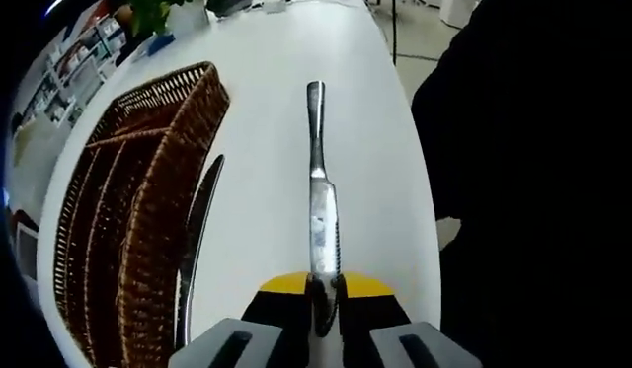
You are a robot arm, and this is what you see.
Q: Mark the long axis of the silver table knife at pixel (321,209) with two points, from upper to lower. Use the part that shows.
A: (315,81) and (329,336)
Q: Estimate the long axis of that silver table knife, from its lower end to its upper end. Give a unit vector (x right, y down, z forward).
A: (-0.04, -0.89, 0.46)
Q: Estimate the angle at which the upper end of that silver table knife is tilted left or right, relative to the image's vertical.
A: 3 deg left
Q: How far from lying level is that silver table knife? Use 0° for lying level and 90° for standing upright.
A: 0 deg
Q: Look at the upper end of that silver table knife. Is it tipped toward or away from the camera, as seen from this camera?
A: Away
